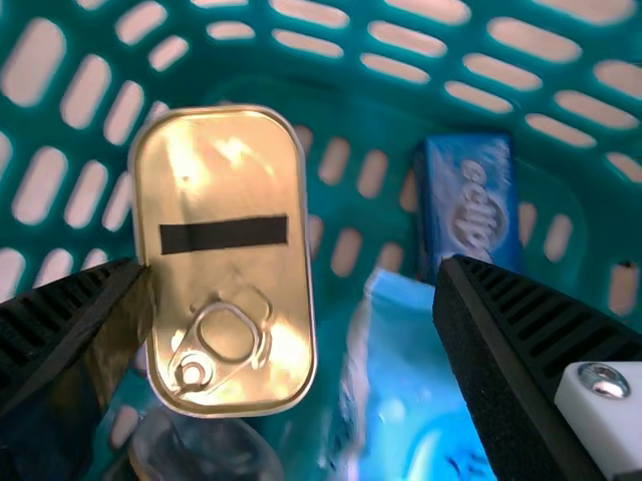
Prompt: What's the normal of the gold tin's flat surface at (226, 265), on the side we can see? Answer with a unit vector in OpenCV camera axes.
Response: x=0.06, y=0.05, z=-1.00

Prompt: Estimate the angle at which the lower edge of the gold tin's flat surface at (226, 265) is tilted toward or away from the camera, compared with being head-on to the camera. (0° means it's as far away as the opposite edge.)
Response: 6° away

